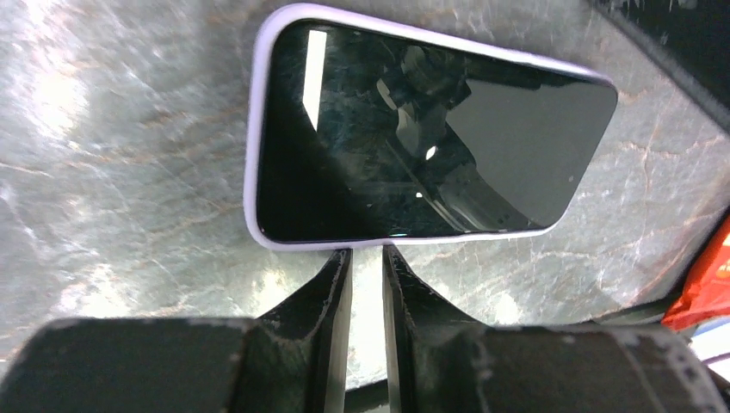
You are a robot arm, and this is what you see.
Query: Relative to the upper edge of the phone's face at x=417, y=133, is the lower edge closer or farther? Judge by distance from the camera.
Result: farther
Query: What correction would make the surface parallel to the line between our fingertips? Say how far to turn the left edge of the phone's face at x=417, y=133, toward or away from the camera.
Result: turn it away from the camera by 23°
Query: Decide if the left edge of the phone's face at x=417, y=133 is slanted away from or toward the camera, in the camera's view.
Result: toward
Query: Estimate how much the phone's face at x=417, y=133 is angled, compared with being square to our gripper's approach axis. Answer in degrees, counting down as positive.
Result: -19
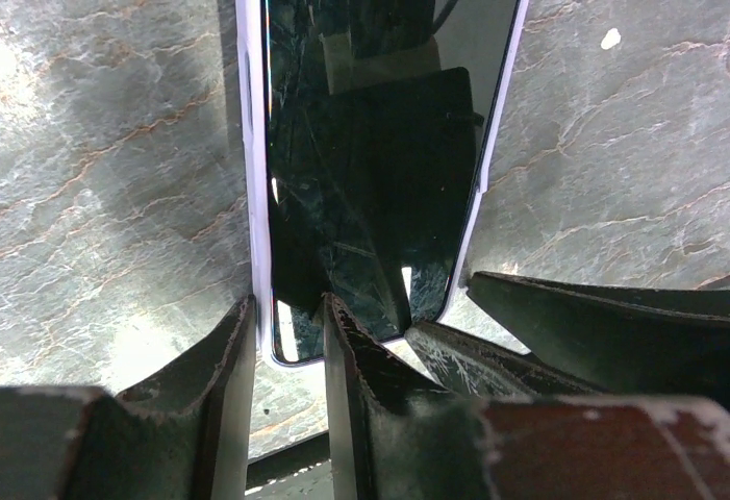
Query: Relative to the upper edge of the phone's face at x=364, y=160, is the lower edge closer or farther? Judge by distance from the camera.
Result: farther
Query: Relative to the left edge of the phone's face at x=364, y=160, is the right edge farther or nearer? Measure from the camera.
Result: farther
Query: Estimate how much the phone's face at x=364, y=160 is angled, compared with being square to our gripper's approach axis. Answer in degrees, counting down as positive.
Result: -20
